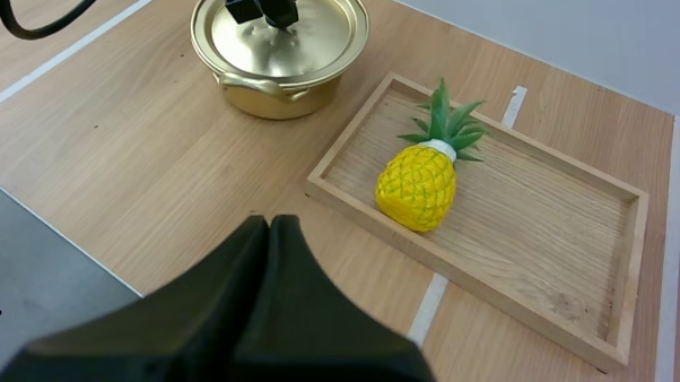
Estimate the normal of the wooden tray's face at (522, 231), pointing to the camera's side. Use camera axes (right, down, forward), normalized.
(0.10, -0.48, -0.87)
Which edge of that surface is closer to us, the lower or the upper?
Lower
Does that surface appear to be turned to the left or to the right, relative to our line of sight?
Right
